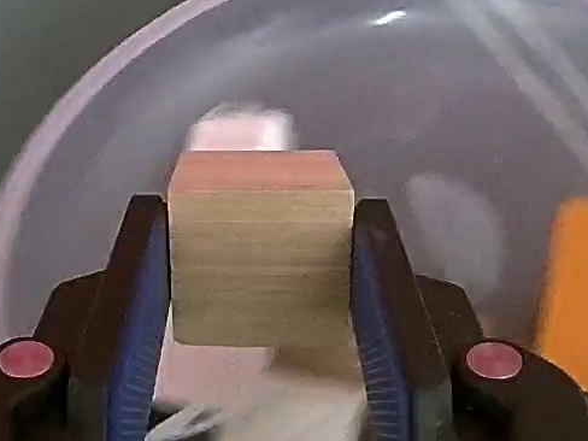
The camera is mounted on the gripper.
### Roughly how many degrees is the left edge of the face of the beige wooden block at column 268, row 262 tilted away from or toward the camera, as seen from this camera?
0 degrees

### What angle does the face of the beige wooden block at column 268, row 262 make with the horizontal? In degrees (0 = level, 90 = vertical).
60 degrees

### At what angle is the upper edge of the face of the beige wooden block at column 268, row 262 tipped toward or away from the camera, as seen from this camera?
toward by 25 degrees

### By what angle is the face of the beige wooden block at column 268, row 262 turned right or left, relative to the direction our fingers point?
left by 1 degree

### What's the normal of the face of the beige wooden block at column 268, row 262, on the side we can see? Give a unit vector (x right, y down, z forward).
(0.04, 0.38, -0.93)

